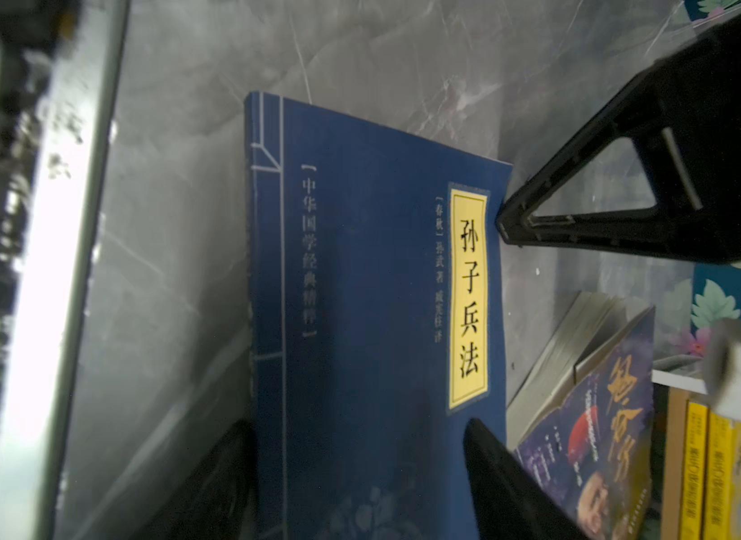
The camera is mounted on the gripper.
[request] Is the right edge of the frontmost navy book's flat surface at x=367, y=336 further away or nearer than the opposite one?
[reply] further away
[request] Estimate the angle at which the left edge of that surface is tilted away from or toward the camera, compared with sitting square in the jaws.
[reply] 33° toward
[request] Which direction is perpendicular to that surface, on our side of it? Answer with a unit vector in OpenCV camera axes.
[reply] x=0.59, y=0.03, z=-0.81
